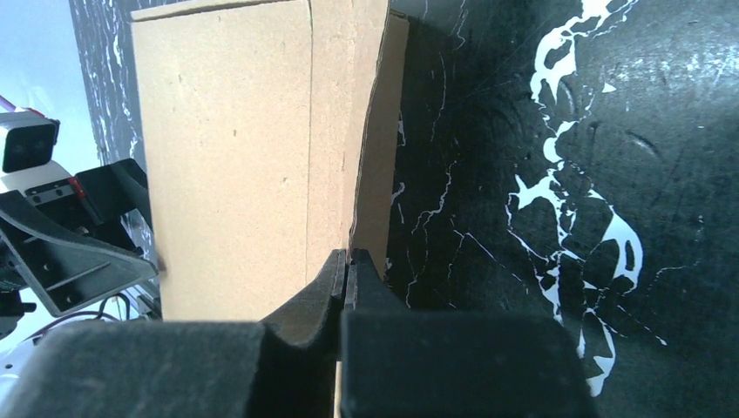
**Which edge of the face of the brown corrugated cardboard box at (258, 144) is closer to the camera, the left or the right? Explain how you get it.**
Normal (right, down, forward): [-0.63, 0.16, -0.76]
Result: The right edge

